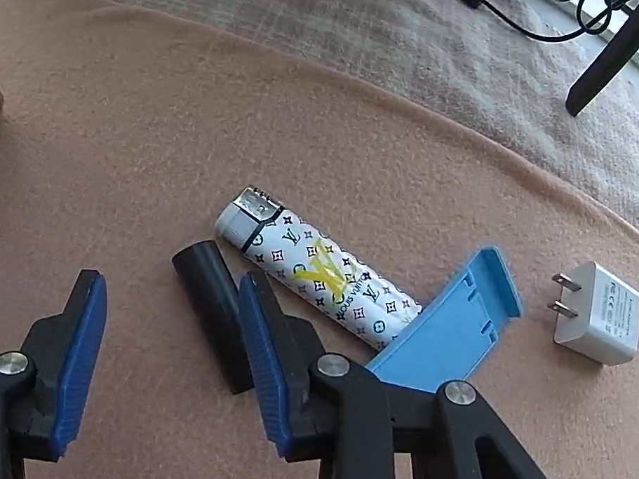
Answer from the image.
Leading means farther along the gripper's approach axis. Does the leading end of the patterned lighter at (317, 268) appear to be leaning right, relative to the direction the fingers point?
no

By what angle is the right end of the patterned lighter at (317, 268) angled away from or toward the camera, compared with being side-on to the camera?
away from the camera by 4°

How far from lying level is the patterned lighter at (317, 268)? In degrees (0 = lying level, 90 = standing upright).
0°

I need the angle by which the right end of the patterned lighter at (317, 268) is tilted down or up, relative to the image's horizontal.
down by 35°

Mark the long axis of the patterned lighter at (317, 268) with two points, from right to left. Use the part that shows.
(406, 331) and (228, 205)

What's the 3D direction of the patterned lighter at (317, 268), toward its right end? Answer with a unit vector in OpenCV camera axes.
(0.82, 0.57, 0.03)

